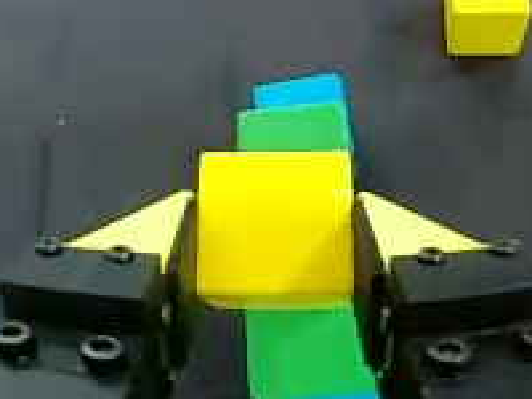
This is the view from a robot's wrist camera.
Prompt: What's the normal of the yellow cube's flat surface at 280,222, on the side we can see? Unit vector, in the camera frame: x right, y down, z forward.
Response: [-0.04, -0.38, -0.92]

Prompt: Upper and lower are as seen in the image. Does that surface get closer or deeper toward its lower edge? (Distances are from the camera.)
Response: Closer

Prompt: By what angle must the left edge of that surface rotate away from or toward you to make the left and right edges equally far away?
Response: Turn it 1° toward me

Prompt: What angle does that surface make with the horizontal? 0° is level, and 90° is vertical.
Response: 10°

